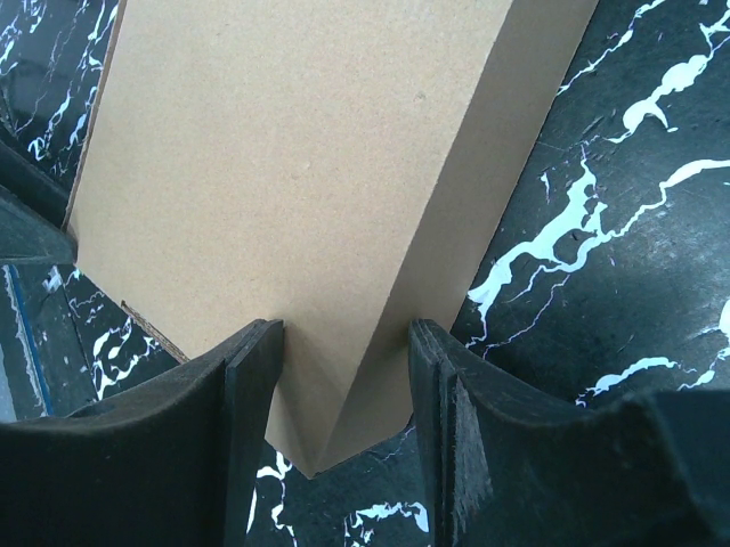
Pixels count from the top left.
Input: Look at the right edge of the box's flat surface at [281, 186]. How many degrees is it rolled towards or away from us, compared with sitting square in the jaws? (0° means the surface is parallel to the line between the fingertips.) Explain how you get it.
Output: Normal (right, down, forward): [-0.52, -0.04, -0.85]
Line between the fingertips: [1.00, 0.00, 0.03]
Result: Towards us by 33 degrees
